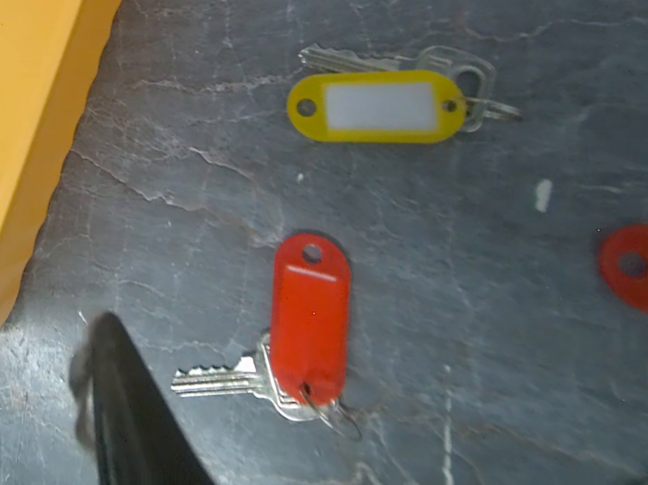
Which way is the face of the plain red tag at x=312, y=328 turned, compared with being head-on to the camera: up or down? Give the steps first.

Normal (right, down, forward): x=0.06, y=0.09, z=-0.99
Result: down

